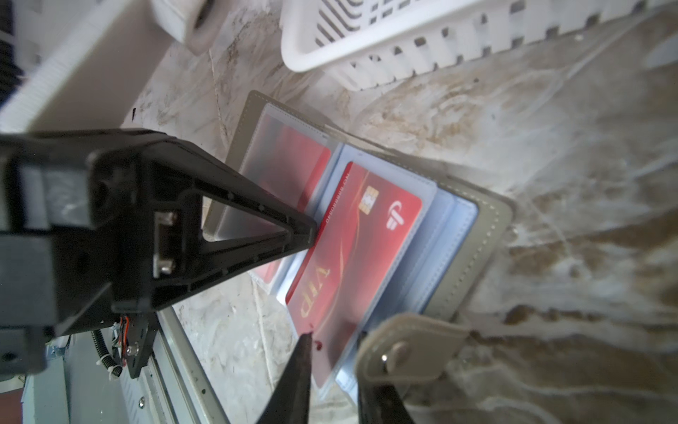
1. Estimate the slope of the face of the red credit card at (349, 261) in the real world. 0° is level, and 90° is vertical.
8°
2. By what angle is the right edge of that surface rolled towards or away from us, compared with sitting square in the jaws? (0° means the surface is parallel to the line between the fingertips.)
towards us by 42°
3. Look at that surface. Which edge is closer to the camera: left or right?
the right edge
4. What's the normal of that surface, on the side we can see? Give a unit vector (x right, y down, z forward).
x=-0.66, y=-0.20, z=-0.72
